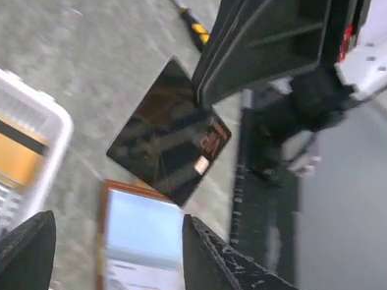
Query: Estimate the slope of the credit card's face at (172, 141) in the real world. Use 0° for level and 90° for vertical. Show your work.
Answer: Normal (right, down, forward): [0.71, 0.29, -0.65]
Up: [0.64, -0.43, -0.64]
Result: 42 degrees
